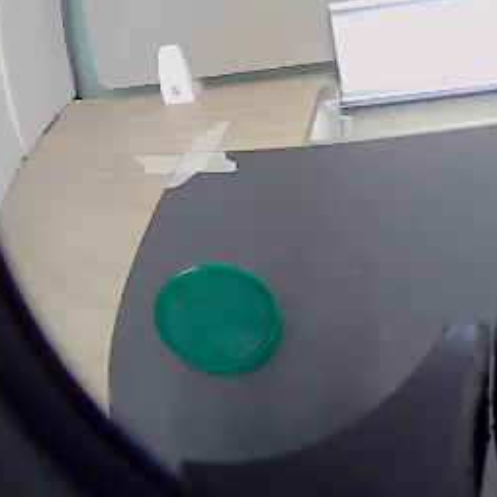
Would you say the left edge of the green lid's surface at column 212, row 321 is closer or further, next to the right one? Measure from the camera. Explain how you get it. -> Normal (right, down, forward): (-0.32, -0.73, -0.61)
Result: Further
